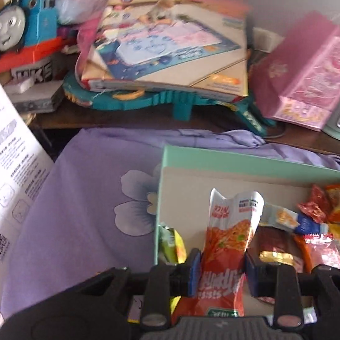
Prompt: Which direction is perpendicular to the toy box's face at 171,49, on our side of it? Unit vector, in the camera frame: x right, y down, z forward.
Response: x=0.14, y=-0.04, z=-0.99

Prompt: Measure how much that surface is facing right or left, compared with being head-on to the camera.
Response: 11° right.

